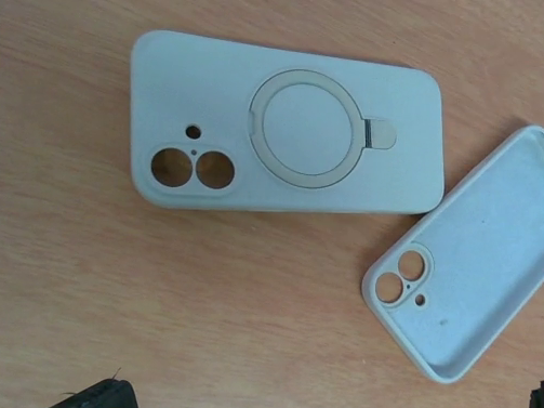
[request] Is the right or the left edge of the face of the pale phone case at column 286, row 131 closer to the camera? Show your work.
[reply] Normal (right, down, forward): [0.21, -0.17, -0.96]
Result: left
